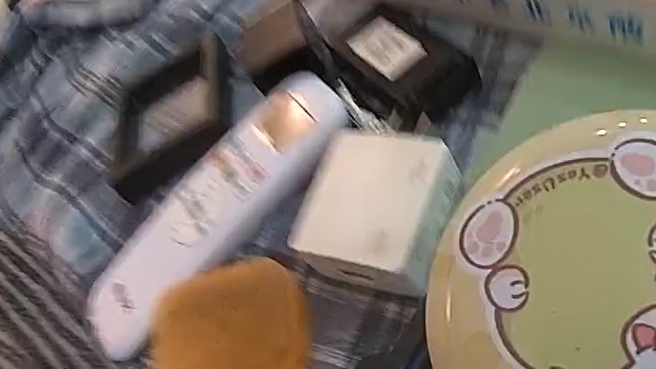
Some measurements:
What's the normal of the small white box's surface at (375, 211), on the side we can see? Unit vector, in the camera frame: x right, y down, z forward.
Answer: [-0.44, -0.53, -0.72]
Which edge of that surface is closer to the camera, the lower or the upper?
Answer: lower
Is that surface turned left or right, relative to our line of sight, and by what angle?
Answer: left by 26 degrees
